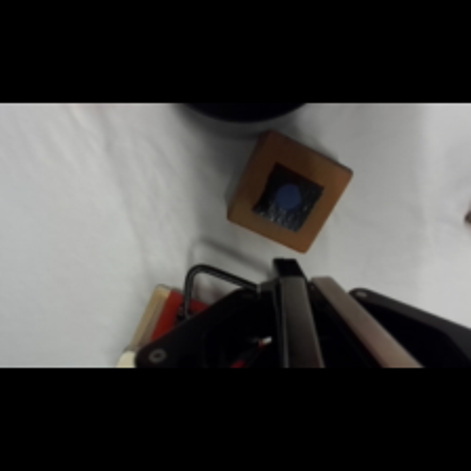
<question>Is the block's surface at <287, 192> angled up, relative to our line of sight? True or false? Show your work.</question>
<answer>Normal (right, down, forward): x=0.01, y=0.31, z=-0.95
Result: False</answer>
